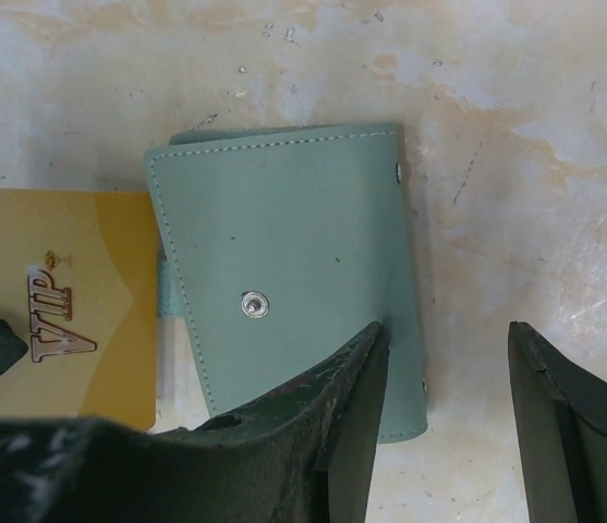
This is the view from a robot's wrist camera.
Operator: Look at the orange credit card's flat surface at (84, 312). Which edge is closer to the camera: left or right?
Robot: Left.
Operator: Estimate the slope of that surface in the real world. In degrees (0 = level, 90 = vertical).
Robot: 63°.
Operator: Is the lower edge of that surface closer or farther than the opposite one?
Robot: Farther.
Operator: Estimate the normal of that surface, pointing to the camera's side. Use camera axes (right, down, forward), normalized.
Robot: [0.67, 0.17, -0.72]
